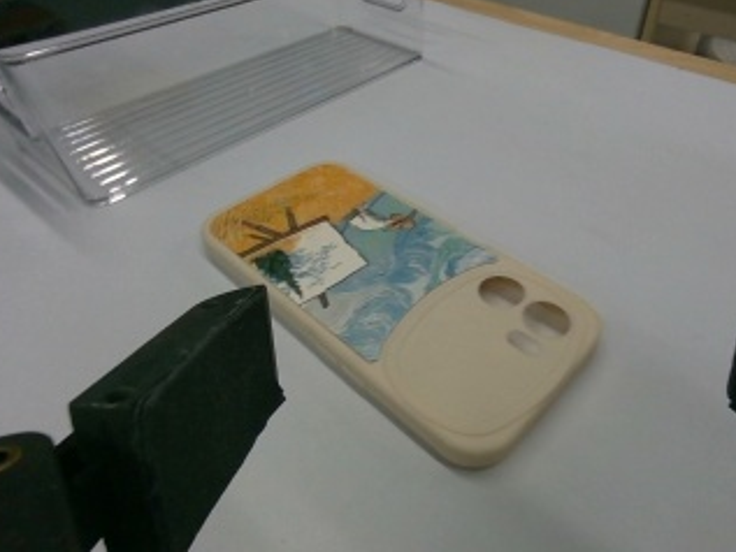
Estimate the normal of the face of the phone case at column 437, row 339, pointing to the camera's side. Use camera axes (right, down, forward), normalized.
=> (-0.10, -0.68, -0.72)
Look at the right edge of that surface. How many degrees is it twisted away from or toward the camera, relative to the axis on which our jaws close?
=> Away by 1°.
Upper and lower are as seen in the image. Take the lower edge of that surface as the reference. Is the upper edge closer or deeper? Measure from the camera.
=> Deeper.
